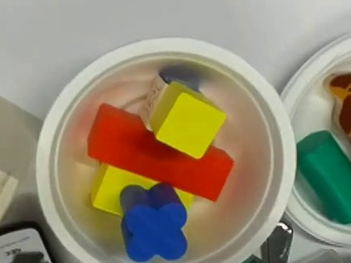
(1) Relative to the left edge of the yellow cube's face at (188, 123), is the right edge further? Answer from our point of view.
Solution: Yes
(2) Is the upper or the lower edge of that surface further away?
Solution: The lower edge
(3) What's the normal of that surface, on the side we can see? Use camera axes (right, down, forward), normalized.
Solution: [0.20, 0.31, -0.93]
